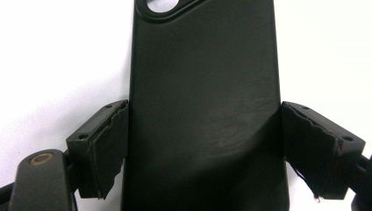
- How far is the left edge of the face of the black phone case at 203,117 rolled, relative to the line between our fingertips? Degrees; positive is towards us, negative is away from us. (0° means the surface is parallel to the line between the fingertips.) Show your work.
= Normal (right, down, forward): [-0.03, -0.11, -0.99]
Line between the fingertips: [1.00, 0.00, 0.00]
Result: -2
